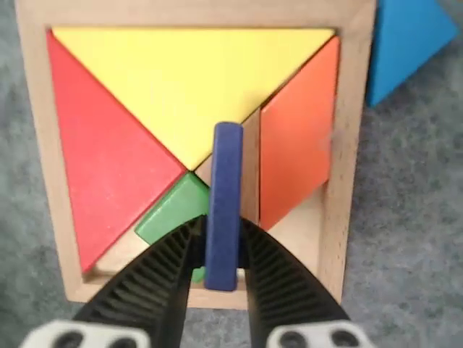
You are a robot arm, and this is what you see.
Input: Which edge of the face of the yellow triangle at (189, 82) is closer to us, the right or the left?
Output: The right edge.
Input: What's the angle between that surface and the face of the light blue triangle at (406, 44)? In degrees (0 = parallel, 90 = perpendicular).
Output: 1°.
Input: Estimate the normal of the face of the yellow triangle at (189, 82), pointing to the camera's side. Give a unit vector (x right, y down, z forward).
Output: [-0.11, 0.27, -0.96]
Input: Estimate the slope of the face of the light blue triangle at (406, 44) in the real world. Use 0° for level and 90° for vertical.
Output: 1°.
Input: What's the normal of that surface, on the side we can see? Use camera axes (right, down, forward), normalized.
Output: [-0.11, 0.29, -0.95]
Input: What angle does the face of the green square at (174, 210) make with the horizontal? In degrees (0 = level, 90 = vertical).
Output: 2°.
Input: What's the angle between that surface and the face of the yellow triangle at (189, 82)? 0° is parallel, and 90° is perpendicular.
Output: 4°.
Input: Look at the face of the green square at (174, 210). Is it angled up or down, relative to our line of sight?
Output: Down.
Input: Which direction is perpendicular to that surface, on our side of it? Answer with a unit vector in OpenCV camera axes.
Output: [-0.07, 0.32, -0.95]
